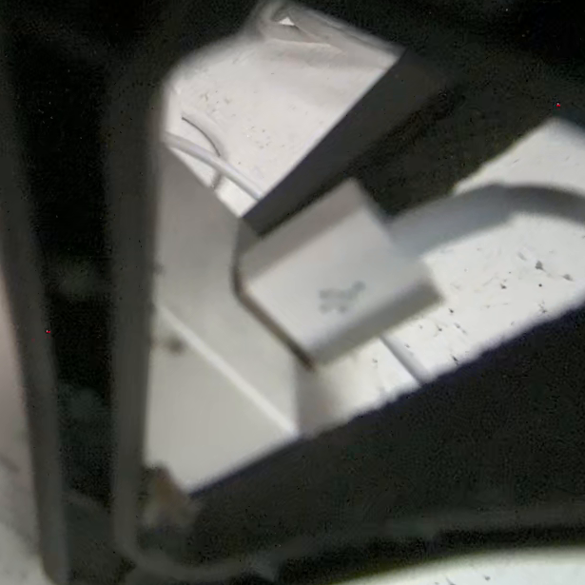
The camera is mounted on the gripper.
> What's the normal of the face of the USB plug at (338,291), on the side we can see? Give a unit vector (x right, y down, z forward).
(0.15, 0.47, -0.87)
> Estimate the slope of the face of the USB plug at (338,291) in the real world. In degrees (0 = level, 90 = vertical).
53 deg
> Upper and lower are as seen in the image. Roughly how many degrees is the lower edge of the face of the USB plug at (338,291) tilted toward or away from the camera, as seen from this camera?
away by 29 deg
